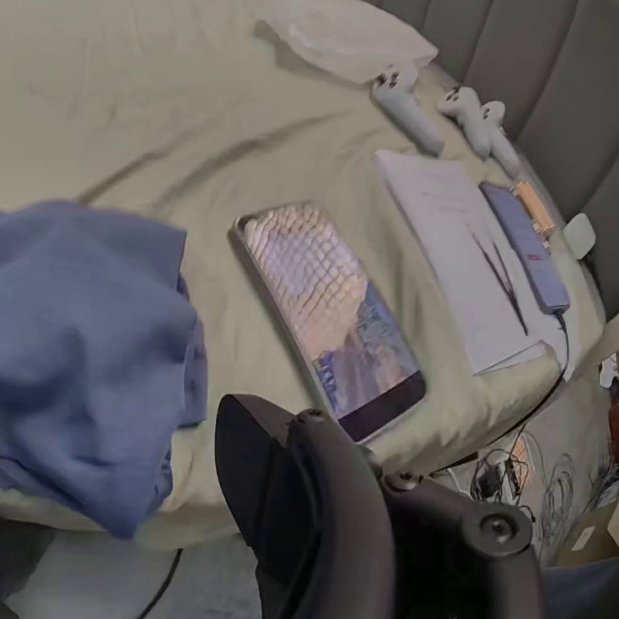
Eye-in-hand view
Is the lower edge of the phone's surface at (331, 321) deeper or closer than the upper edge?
Closer.

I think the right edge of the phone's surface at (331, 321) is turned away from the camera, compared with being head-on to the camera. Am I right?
Yes.

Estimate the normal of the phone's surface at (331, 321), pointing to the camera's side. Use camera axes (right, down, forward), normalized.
x=0.40, y=-0.48, z=-0.78

